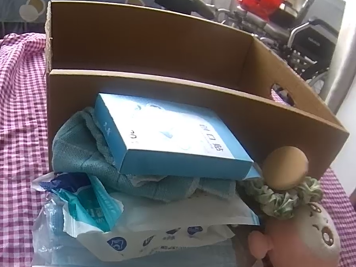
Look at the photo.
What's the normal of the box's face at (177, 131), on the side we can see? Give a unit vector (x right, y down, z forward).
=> x=0.37, y=-0.79, z=-0.48
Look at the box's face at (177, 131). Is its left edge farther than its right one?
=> No.
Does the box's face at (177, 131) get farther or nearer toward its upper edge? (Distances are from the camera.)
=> Farther.
